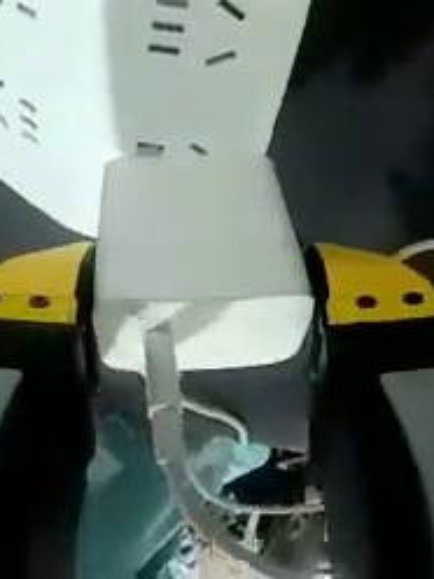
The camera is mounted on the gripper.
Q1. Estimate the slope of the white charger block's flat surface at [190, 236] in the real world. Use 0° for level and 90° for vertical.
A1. 90 deg

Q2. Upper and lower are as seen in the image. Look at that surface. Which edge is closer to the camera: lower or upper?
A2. Lower

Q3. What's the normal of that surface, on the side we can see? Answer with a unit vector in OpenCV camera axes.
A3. (-0.02, -0.59, -0.81)

